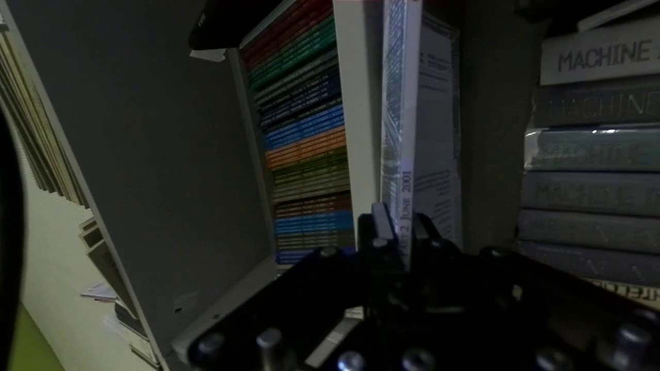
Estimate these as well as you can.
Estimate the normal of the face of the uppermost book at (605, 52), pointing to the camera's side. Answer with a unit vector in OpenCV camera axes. [-0.55, 0.37, -0.75]
